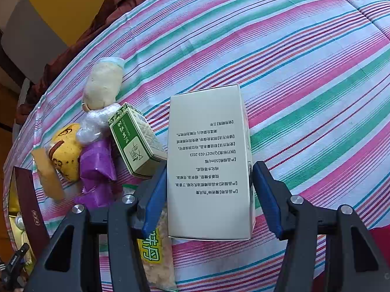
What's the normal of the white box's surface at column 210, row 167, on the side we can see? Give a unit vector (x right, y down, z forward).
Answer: (-0.31, -0.23, -0.92)
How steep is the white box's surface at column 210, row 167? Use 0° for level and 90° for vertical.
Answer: 3°
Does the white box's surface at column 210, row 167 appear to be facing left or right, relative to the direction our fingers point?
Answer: left
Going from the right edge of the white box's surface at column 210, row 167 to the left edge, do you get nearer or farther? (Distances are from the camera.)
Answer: farther
